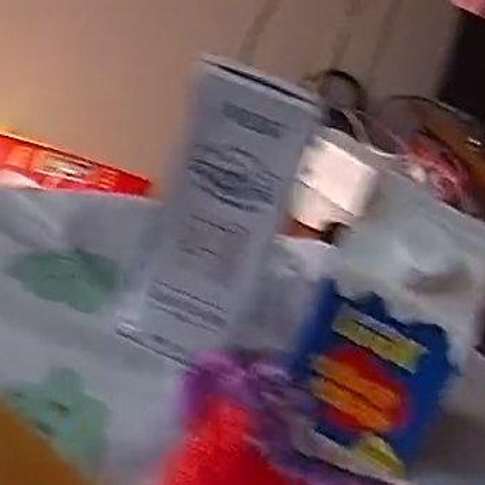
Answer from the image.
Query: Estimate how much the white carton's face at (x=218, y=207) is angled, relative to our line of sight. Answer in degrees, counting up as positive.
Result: -17
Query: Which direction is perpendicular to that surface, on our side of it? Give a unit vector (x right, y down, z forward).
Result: (-0.10, 0.33, -0.94)
